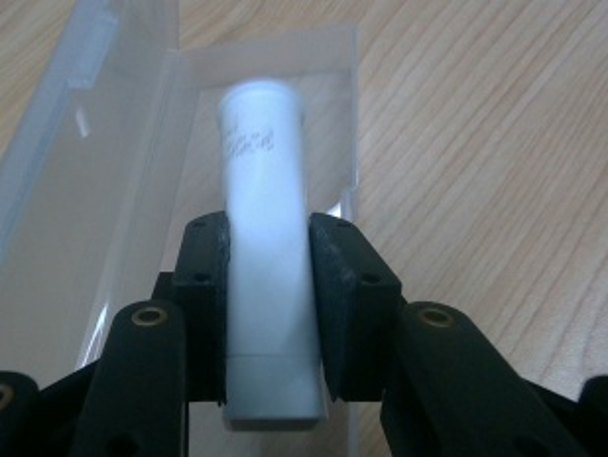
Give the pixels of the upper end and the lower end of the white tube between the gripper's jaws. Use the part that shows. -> column 261, row 79 and column 276, row 426
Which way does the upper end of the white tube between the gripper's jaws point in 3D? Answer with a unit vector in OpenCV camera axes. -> [-0.07, -0.92, 0.39]
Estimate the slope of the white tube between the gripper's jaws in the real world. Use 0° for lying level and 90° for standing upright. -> 6°
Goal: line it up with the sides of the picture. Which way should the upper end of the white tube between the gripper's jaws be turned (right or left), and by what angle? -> Turn it 2° right
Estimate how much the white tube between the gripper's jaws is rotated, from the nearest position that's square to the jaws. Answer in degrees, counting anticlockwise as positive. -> 0
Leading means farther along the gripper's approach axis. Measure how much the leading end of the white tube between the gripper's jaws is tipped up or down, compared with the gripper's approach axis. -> 50° up
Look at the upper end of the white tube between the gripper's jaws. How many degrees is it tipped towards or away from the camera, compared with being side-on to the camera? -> 23° away
